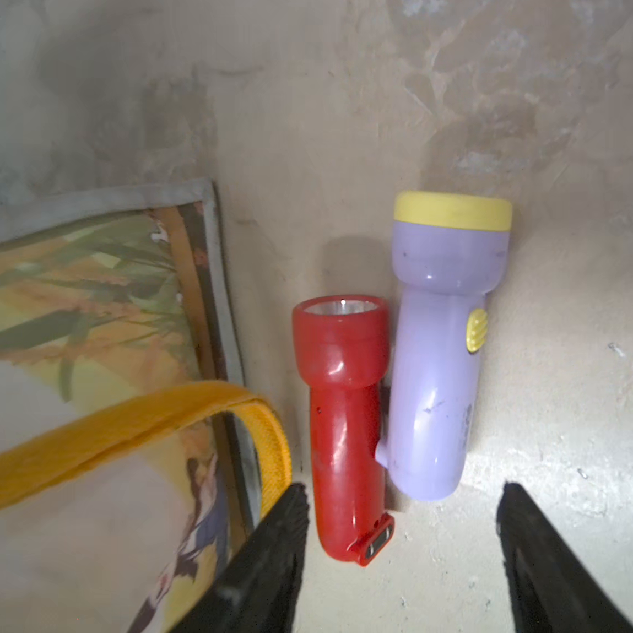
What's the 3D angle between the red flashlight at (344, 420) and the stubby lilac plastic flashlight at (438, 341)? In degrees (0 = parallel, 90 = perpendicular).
6°
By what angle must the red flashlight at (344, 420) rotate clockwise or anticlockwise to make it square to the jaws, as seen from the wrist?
turn it clockwise by 1°
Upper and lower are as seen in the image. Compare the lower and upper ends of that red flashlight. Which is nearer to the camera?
the upper end
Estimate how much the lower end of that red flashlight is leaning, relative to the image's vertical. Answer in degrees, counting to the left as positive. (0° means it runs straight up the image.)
-3
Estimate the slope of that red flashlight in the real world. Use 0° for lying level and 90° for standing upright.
6°
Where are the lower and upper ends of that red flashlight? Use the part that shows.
(352, 568) and (337, 295)
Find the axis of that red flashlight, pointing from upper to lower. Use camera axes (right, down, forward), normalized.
x=0.07, y=0.96, z=0.28
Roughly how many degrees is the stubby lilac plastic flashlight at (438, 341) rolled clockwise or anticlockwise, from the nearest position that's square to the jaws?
clockwise by 6°
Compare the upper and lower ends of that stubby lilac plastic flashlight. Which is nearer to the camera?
the upper end
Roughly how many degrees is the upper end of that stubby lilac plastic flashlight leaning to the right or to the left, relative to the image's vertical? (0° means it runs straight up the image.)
to the right by 7°
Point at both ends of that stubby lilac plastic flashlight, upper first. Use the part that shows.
(457, 194) and (418, 499)
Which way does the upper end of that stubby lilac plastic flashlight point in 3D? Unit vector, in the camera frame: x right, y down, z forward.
x=0.03, y=-0.95, z=-0.32
